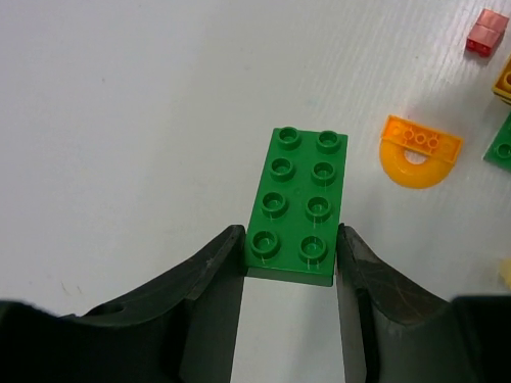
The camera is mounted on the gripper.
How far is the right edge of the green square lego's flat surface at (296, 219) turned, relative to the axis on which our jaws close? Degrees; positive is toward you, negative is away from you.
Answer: -1
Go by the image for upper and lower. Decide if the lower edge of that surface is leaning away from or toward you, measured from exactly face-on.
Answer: toward
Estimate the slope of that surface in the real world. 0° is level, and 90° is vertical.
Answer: 37 degrees
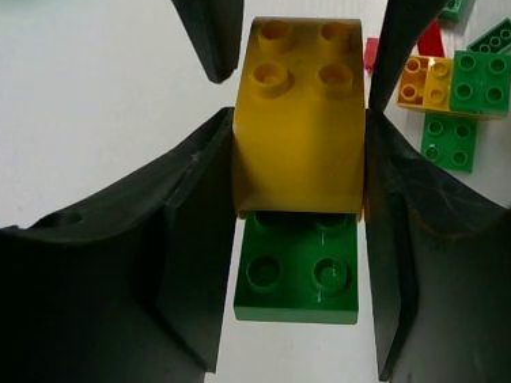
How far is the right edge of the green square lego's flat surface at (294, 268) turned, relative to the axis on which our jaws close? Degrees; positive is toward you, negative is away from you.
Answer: 1
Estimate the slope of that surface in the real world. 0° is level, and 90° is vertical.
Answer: 16 degrees
